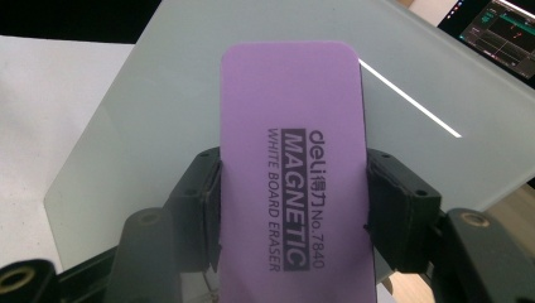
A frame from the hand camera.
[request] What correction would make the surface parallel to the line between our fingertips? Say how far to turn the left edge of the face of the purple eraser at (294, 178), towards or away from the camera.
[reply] turn it towards the camera by 4 degrees
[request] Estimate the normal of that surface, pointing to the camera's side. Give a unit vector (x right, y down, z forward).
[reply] (-0.06, -0.10, -0.99)
